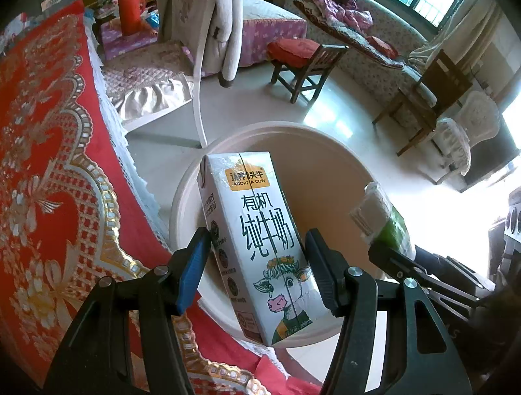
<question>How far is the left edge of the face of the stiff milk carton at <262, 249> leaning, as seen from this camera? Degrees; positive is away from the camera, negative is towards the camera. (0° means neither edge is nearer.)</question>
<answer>-22</answer>
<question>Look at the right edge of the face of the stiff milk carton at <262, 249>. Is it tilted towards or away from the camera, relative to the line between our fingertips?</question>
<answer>away from the camera</answer>
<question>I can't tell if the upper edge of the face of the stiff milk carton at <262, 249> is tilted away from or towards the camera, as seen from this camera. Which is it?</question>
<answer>away from the camera</answer>
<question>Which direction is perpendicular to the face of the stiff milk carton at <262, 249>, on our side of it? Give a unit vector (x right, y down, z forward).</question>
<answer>x=0.37, y=-0.39, z=-0.85</answer>
